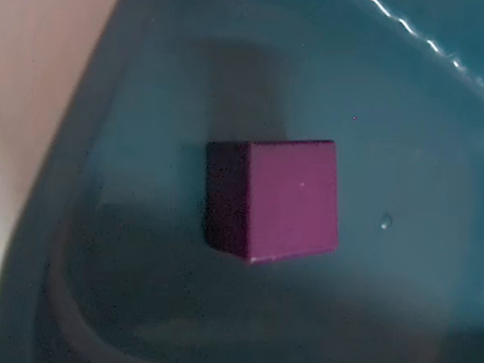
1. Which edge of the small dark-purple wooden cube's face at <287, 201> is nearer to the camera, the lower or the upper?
The upper edge
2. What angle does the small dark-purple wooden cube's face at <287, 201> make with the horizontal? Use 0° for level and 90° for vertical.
4 degrees
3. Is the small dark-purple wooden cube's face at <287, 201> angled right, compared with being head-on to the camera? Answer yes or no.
Yes
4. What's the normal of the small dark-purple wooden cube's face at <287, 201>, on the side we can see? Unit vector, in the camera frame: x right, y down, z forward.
[0.48, 0.10, -0.87]
